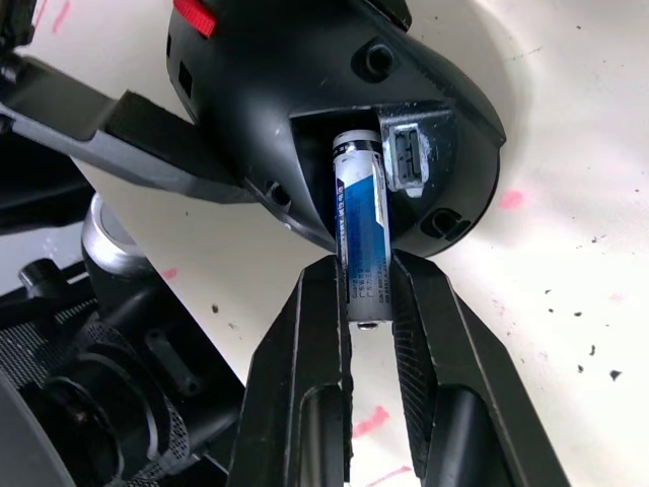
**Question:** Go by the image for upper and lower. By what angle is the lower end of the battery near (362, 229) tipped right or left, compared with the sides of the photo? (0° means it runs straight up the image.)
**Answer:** 6° right.

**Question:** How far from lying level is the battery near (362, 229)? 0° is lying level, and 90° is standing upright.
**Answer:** 25°.

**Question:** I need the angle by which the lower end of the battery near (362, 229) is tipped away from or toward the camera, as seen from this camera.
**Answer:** 17° toward.

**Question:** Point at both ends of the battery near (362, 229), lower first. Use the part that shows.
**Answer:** (373, 328) and (351, 130)

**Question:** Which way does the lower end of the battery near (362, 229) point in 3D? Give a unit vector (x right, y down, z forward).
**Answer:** [0.08, 0.97, -0.24]

